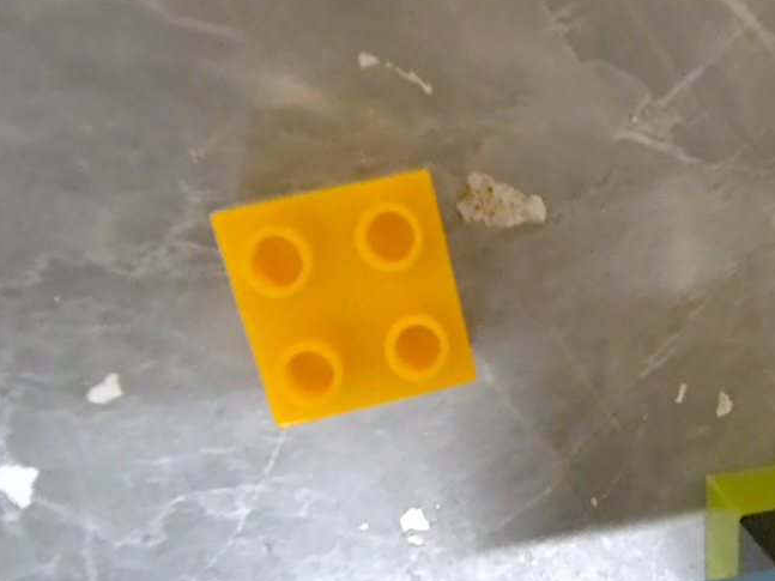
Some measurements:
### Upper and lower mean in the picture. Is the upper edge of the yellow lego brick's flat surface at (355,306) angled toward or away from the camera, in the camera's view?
toward

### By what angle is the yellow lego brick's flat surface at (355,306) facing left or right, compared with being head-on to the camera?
4° left

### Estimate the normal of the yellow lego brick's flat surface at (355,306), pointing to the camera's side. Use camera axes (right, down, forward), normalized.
x=-0.03, y=0.14, z=-0.99

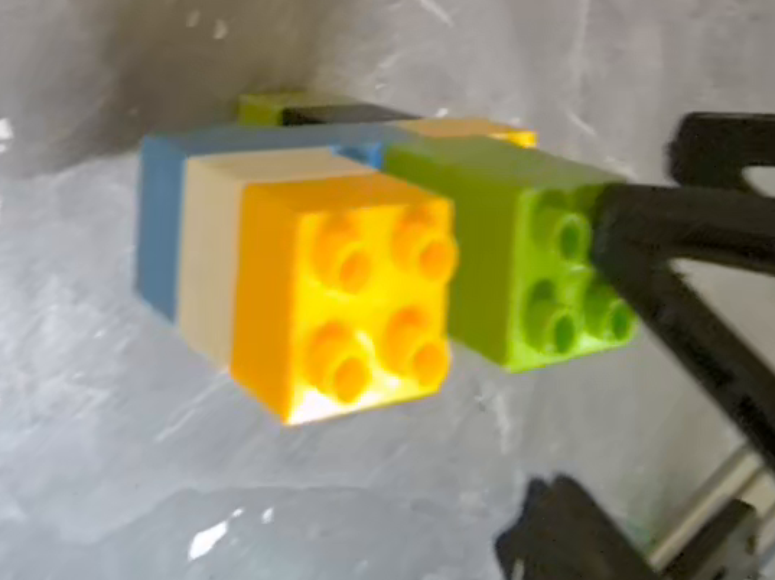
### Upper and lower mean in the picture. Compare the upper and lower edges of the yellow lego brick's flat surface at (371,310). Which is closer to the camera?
upper

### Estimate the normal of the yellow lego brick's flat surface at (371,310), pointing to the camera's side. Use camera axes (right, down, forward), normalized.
x=0.59, y=0.27, z=-0.76

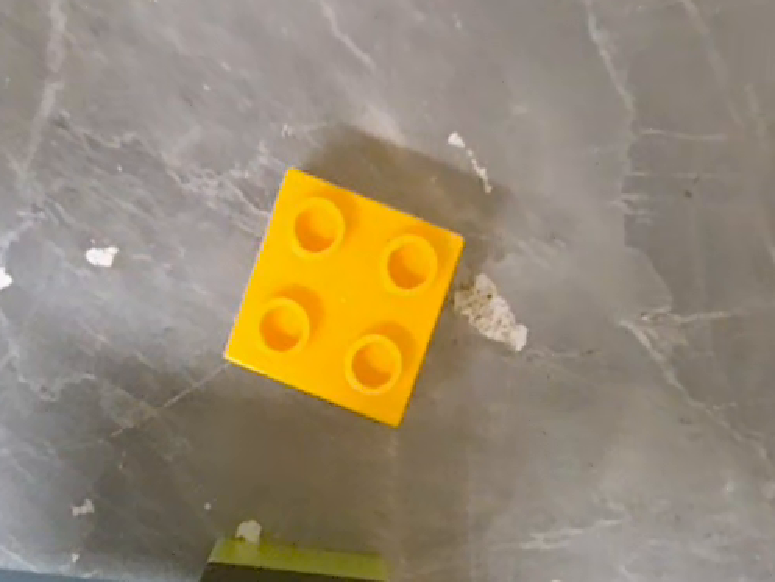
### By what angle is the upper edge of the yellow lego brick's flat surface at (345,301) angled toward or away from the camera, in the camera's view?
1° away

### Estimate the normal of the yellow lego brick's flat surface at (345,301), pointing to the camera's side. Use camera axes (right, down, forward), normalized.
x=0.13, y=-0.03, z=-0.99

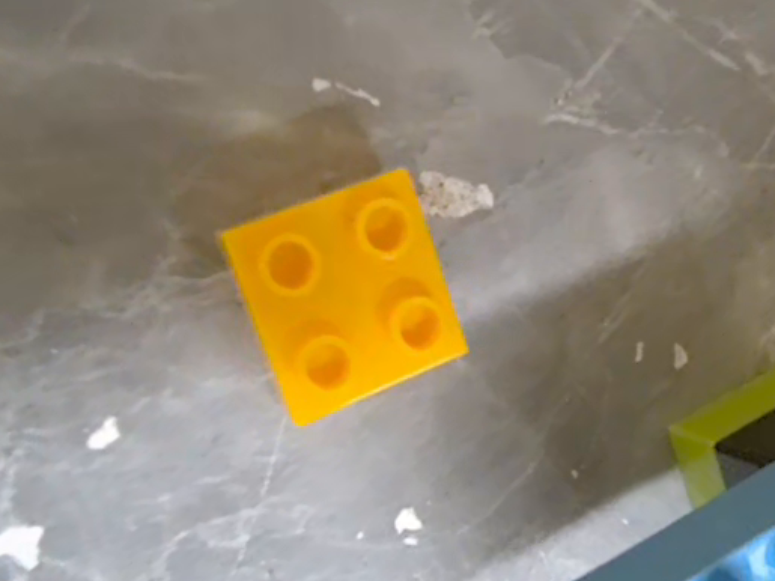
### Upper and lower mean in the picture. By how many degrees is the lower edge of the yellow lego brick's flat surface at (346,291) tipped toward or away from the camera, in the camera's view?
3° away

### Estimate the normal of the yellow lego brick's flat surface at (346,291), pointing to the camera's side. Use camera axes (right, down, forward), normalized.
x=0.15, y=0.05, z=-0.99

